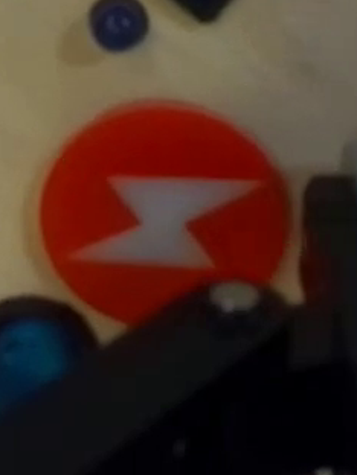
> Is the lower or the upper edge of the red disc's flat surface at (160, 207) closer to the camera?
upper
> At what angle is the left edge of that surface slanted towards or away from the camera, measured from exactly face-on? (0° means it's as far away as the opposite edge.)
away by 4°
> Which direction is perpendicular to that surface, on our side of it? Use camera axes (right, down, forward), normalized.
[-0.05, 0.41, -0.91]
